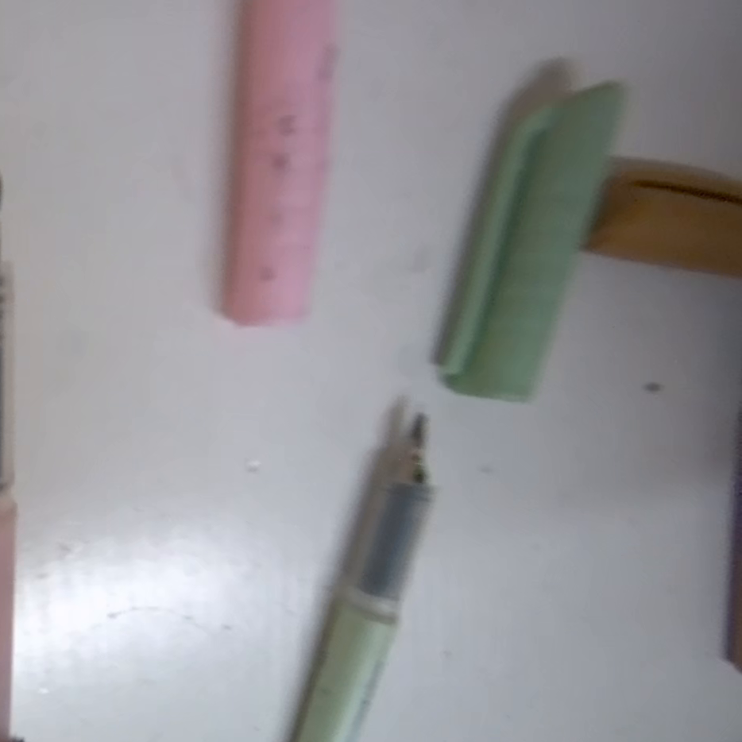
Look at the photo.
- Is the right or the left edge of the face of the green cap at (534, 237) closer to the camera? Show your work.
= Normal (right, down, forward): (0.35, 0.01, -0.94)
Result: The left edge.
